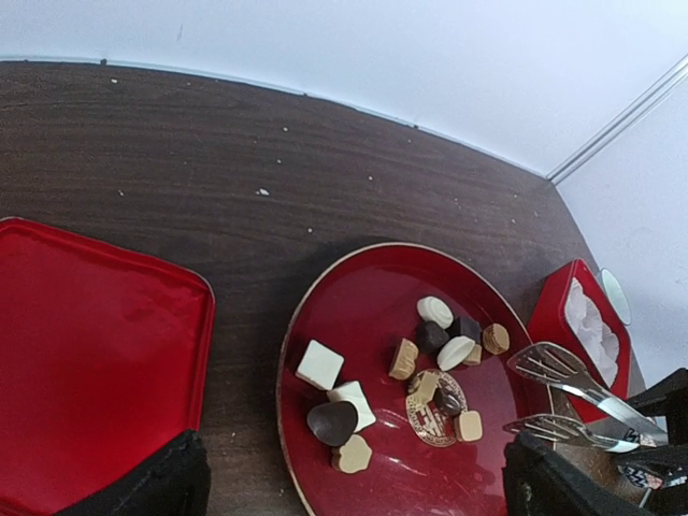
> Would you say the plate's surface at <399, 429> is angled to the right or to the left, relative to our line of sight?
to the right
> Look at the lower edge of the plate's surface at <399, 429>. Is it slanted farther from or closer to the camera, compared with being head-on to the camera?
closer to the camera
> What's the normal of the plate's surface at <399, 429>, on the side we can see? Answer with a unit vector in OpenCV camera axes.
[0.47, -0.49, -0.73]
